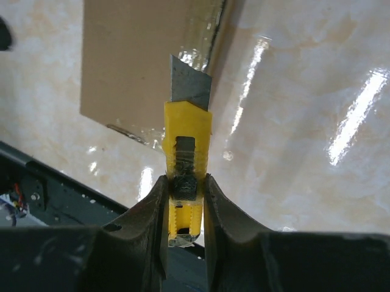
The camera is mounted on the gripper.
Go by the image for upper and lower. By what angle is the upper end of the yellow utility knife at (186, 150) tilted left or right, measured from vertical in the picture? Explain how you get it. Ends: upper (190, 56); lower (183, 246)
Result: Right by 2°
